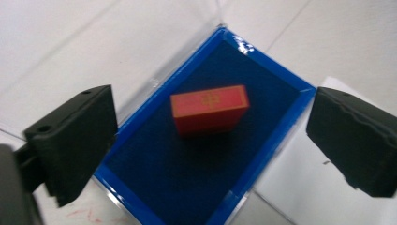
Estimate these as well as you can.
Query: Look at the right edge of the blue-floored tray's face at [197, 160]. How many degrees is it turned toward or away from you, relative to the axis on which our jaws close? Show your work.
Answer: Normal (right, down, forward): (0.01, -0.34, -0.94)
Line between the fingertips: (1.00, 0.00, 0.00)
Result: 1 deg away.
